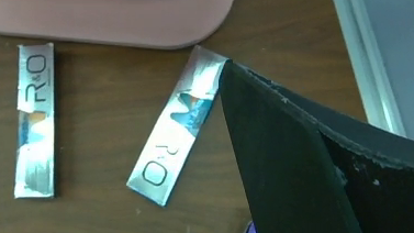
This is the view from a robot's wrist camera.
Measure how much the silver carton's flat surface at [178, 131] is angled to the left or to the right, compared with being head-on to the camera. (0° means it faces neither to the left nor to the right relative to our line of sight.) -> To the right by 1 degree.
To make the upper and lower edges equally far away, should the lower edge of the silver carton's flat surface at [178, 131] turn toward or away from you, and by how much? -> Turn it away from me by 7 degrees.
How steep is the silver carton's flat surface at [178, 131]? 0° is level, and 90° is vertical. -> 0 degrees.
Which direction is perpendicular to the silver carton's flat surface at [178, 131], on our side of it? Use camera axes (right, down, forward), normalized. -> (0.08, -0.15, -0.99)
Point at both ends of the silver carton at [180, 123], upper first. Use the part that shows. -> [213, 52] and [145, 196]
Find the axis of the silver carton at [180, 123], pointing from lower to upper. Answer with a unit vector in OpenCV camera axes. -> (0.42, -0.89, 0.17)
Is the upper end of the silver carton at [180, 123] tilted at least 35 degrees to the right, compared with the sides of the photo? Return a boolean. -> False
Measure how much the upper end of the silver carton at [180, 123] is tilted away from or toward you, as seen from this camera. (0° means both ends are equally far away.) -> Away from me by 8 degrees.
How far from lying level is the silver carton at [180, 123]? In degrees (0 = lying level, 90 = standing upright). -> 0 degrees.
